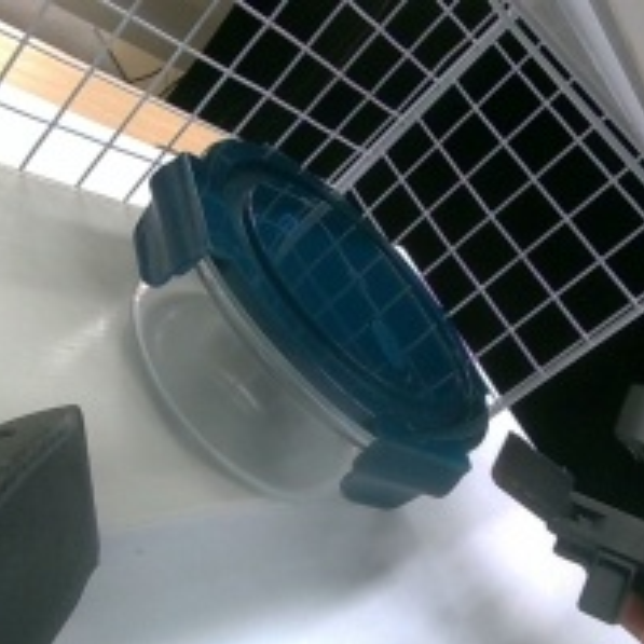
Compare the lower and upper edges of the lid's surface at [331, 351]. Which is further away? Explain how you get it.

Normal (right, down, forward): (0.67, -0.62, -0.40)
Result: upper

